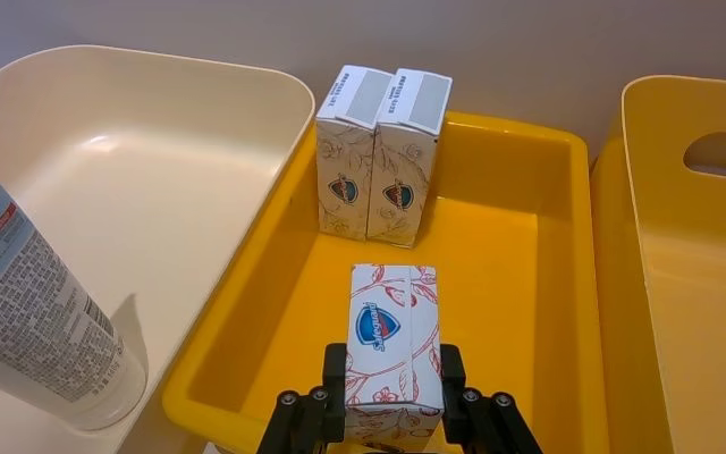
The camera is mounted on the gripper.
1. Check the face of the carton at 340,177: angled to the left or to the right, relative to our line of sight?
Left
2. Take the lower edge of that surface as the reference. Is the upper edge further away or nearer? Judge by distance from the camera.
Nearer
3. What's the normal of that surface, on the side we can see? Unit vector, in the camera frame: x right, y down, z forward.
(-0.25, 0.70, -0.67)
